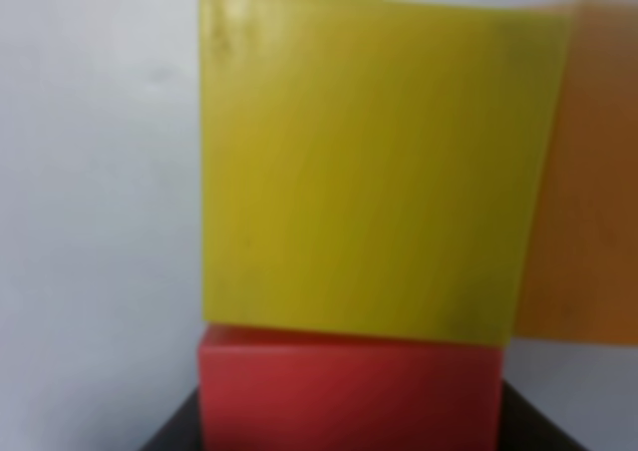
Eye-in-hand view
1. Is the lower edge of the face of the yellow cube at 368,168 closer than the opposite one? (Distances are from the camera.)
nope
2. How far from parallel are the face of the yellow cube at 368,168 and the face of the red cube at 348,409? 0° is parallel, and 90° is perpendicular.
2 degrees
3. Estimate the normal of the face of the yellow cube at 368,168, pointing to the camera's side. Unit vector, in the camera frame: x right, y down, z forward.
x=0.01, y=0.28, z=-0.96
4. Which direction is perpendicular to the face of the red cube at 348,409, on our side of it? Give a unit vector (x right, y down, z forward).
x=0.00, y=0.26, z=-0.97
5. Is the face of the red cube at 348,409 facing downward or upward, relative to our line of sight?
down
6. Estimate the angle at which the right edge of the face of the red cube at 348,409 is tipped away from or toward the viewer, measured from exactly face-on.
3 degrees away
